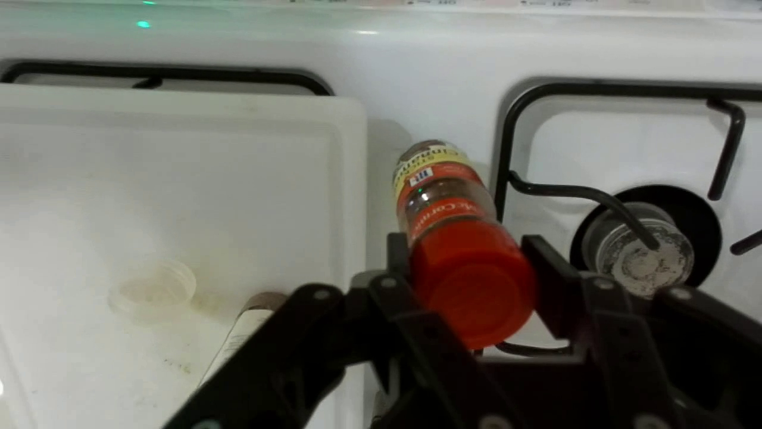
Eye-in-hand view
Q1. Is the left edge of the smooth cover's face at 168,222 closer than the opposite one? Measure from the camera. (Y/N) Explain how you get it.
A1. Normal (right, down, forward): [-0.08, 0.39, -0.92]
Result: N

